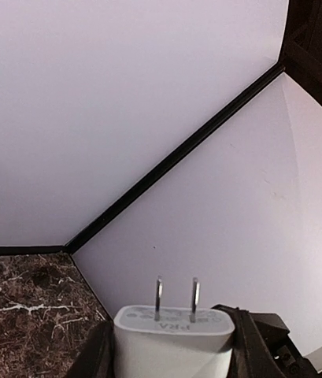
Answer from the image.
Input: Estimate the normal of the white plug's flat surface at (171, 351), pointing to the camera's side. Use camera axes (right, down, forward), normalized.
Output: (0.01, -0.09, -1.00)
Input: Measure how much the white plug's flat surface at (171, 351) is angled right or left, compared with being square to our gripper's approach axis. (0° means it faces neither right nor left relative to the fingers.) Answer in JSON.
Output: {"direction": "left", "degrees": 1}
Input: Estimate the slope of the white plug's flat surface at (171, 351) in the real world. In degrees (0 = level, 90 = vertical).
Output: 81°
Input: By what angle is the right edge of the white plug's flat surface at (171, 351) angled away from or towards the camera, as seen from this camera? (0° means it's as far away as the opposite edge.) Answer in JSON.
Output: {"direction": "away", "degrees": 3}
